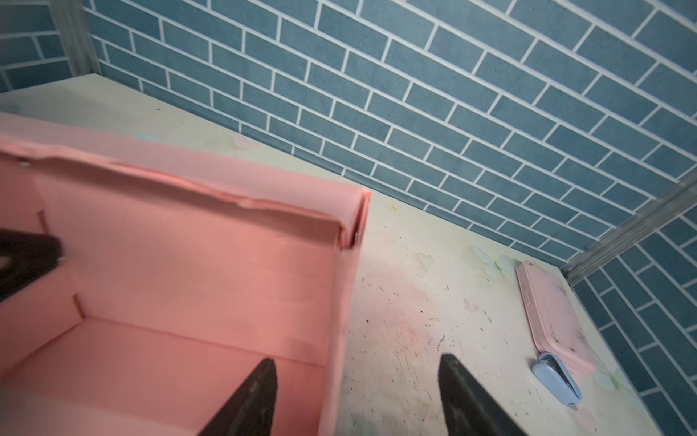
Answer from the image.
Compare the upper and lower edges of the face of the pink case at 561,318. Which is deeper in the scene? upper
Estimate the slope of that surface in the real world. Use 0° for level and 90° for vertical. 2°
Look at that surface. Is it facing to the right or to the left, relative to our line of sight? right
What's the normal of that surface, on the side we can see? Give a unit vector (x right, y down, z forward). [0.30, -0.73, -0.61]
